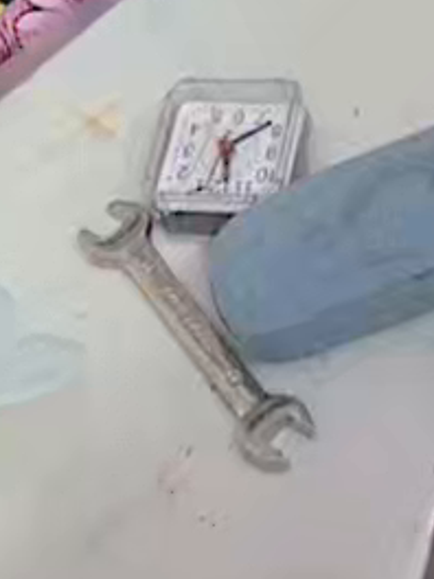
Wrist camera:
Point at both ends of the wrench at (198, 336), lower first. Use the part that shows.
(294, 460) and (103, 212)
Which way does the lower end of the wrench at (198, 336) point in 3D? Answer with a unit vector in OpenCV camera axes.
[0.48, 0.55, -0.69]
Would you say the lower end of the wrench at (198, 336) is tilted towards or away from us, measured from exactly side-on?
Towards.
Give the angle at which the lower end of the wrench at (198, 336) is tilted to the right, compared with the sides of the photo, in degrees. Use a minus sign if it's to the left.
37
